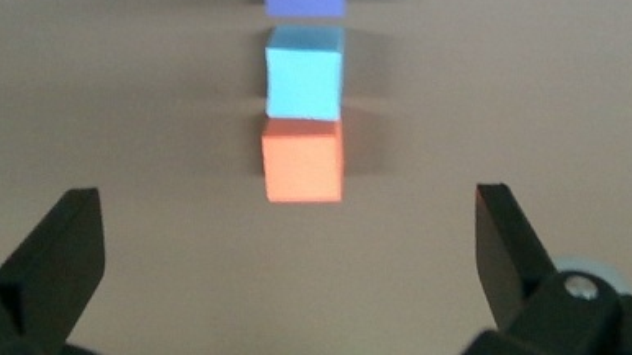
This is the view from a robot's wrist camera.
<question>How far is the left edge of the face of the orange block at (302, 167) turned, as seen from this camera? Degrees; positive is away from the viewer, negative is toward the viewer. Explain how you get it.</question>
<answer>Normal (right, down, forward): [-0.10, 0.52, -0.85]
Result: 8</answer>
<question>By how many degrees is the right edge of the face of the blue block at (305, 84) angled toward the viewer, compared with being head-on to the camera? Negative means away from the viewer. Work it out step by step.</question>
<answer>Normal (right, down, forward): [-0.09, 0.54, -0.83]
Result: 7</answer>
